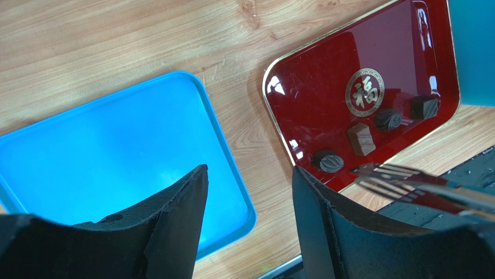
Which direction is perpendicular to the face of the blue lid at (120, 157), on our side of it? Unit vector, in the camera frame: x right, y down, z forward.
[0.28, 0.21, -0.93]

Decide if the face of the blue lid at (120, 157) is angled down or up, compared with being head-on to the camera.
Down.

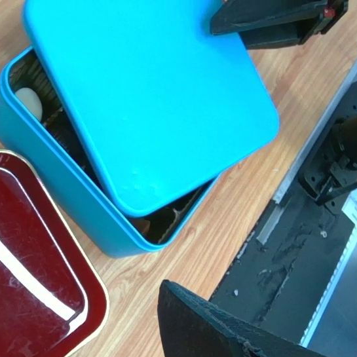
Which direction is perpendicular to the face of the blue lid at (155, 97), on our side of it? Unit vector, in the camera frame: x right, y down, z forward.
[0.60, -0.24, -0.76]

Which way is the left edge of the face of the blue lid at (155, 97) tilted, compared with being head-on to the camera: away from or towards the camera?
Towards the camera.

